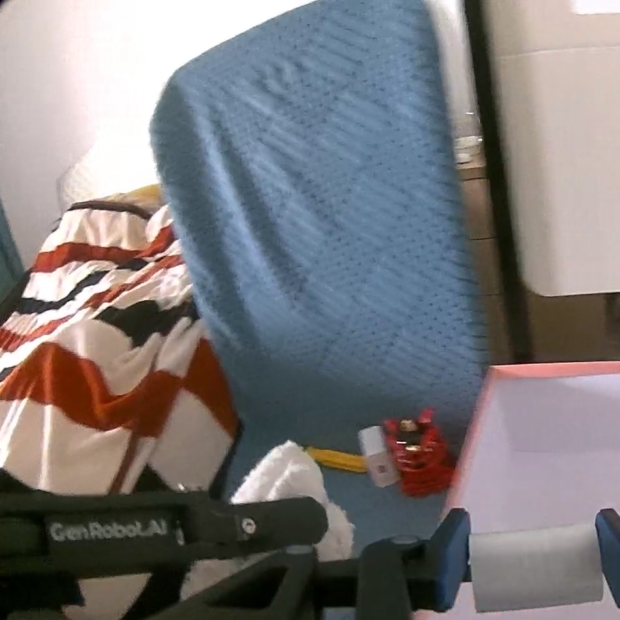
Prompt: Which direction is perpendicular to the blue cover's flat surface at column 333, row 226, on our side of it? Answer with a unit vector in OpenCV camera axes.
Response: x=-0.52, y=0.37, z=-0.77

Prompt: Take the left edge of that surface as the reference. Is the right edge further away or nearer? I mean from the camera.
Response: nearer

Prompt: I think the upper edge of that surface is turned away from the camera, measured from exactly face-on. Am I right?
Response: nope

